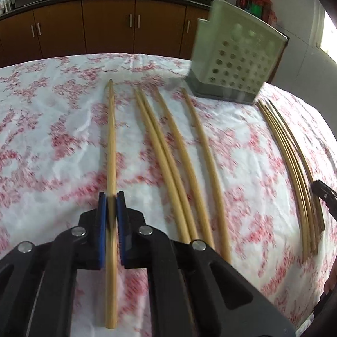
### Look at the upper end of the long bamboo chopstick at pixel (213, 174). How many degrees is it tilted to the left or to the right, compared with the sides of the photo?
left by 14°

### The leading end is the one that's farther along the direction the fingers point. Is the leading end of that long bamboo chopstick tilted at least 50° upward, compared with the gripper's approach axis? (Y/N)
N

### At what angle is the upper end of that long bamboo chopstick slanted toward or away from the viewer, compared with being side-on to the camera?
away by 34°

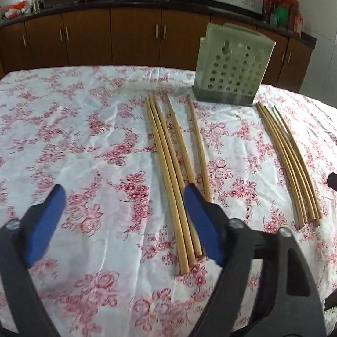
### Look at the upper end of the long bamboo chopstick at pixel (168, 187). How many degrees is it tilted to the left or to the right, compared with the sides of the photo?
left by 13°

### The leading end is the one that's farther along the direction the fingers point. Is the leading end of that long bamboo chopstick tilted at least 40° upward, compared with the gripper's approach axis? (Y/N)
N

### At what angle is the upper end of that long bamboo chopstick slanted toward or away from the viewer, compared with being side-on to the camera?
away by 38°

